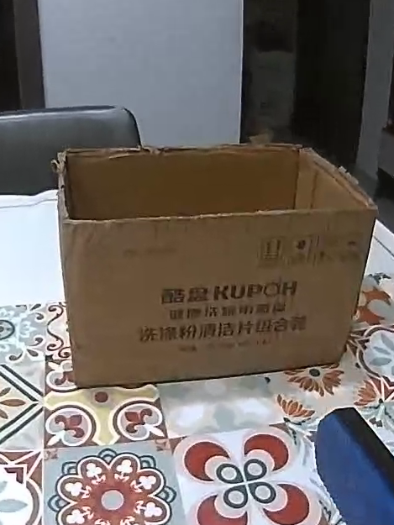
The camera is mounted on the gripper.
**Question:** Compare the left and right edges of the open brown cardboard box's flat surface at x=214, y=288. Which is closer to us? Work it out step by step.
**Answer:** Normal (right, down, forward): (0.20, 0.52, -0.83)
Result: the left edge

